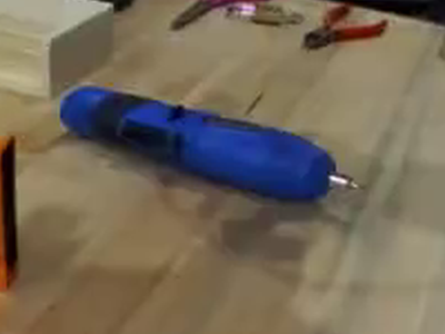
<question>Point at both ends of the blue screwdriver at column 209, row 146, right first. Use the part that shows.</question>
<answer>column 356, row 189 and column 62, row 103</answer>
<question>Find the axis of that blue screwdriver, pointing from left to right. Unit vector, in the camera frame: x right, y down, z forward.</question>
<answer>(0.90, 0.27, -0.34)</answer>
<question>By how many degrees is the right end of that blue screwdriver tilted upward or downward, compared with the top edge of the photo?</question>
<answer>16° down</answer>
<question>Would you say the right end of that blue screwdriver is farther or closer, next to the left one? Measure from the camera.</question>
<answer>closer</answer>
